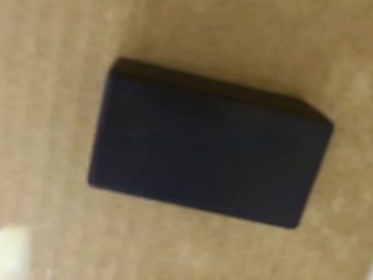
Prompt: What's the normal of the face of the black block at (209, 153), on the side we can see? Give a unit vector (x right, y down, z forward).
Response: x=0.08, y=0.39, z=-0.92

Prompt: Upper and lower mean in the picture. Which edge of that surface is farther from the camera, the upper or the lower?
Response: lower

